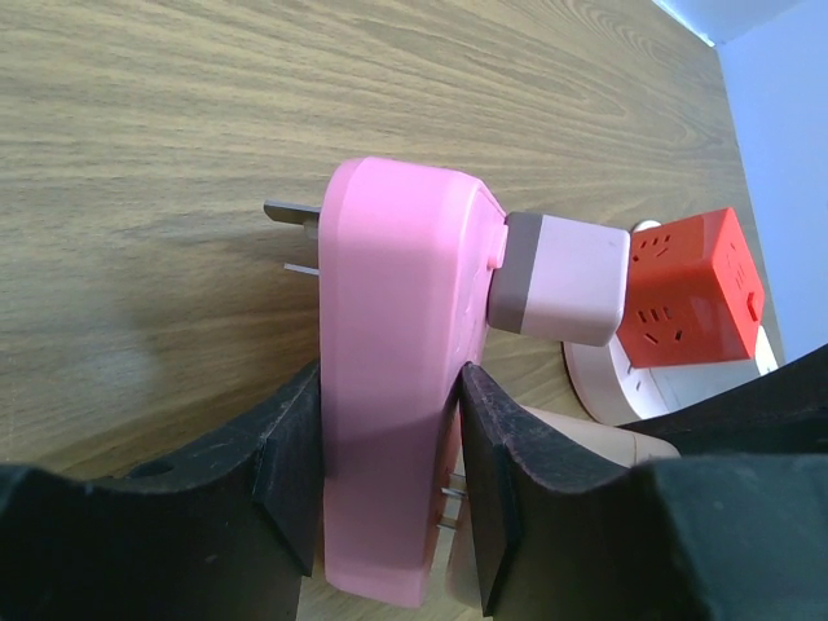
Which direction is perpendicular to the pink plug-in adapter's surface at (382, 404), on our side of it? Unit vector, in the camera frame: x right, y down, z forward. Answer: (-0.19, 0.38, -0.91)
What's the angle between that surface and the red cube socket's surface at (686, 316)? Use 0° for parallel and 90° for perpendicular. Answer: 29°
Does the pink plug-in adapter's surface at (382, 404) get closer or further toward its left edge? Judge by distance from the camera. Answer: further
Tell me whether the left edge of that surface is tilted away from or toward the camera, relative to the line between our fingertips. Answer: away
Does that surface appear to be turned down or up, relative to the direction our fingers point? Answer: up
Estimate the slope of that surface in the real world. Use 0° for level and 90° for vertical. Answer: 62°
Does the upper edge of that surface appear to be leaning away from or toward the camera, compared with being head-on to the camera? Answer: toward
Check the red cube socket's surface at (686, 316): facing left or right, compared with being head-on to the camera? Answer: left
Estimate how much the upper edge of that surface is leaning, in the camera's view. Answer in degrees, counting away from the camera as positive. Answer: -35
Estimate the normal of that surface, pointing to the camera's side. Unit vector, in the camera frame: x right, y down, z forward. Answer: (-0.56, 0.56, -0.61)
